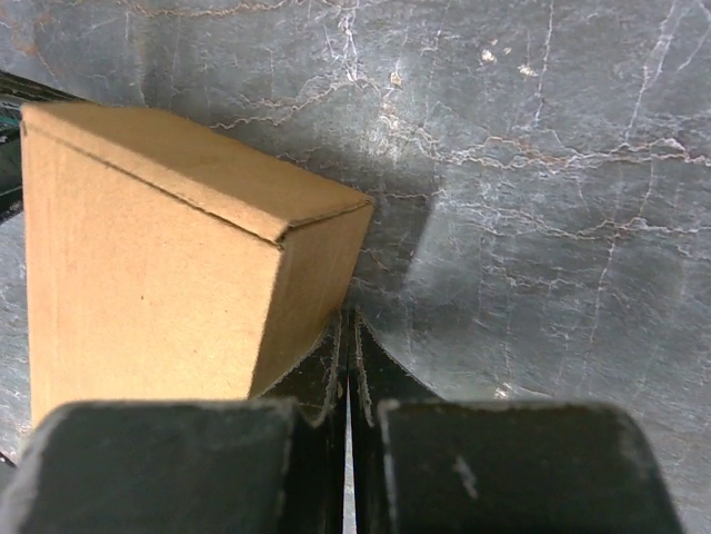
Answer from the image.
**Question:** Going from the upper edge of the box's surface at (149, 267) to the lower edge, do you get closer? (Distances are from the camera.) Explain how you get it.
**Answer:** Normal (right, down, forward): x=-0.40, y=0.26, z=-0.88
Result: no

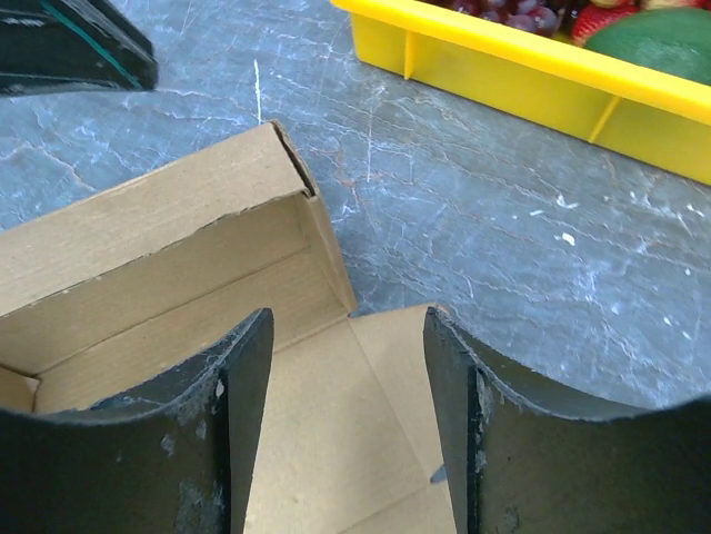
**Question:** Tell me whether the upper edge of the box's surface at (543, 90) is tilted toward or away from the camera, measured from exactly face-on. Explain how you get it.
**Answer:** Normal (right, down, forward): x=-0.48, y=0.86, z=-0.18
Result: toward the camera

